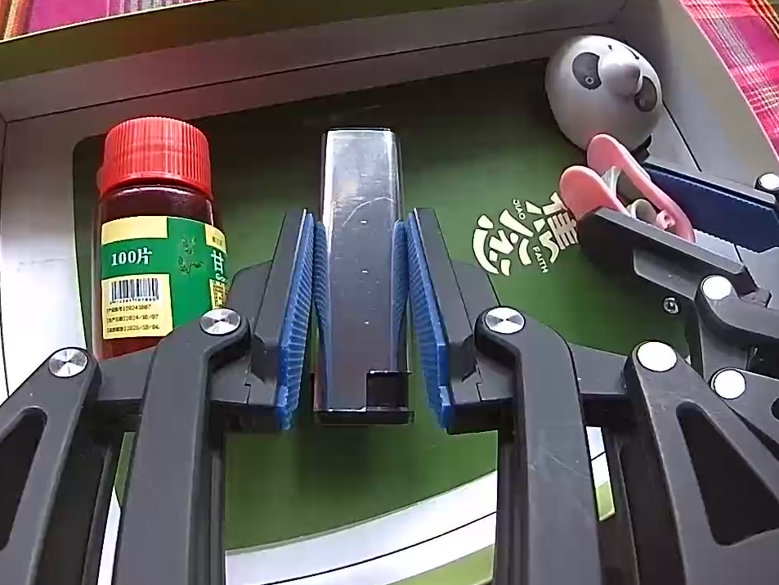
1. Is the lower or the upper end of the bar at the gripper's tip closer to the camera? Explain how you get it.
Ends: lower (363, 424); upper (363, 128)
Axis, upper to lower (right, down, forward): (0.02, 0.97, -0.23)
Result: the lower end
